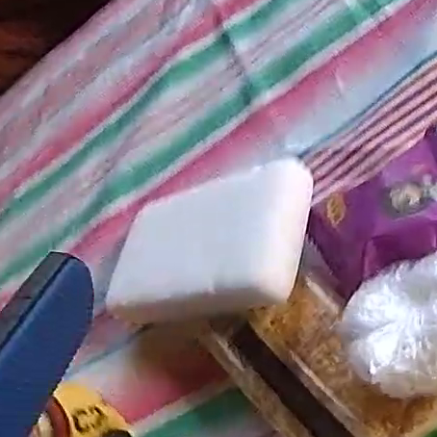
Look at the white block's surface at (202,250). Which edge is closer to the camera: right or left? right
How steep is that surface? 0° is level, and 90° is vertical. 15°
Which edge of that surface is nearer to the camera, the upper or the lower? lower
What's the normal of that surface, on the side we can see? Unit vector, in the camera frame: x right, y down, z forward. [-0.69, -0.49, -0.53]
